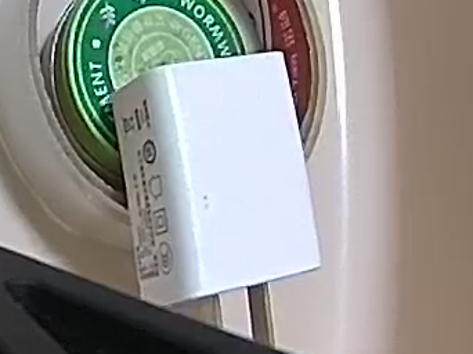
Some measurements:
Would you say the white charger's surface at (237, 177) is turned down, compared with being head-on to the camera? No.
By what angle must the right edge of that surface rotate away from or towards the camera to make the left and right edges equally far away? Turn it towards the camera by 35°.
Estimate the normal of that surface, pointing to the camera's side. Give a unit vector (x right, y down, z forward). x=0.56, y=-0.23, z=-0.80
